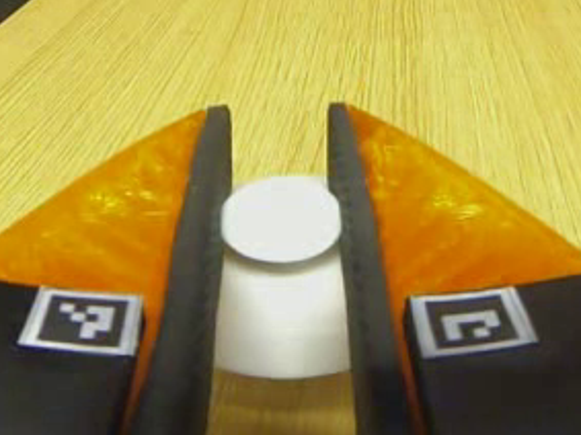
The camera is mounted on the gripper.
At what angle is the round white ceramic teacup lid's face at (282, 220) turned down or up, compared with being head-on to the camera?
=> up by 39°
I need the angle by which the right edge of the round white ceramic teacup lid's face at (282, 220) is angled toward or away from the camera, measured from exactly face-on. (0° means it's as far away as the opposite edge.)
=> toward by 3°
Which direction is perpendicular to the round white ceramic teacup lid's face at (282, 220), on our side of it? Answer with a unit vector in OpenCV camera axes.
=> x=-0.03, y=-0.63, z=-0.78
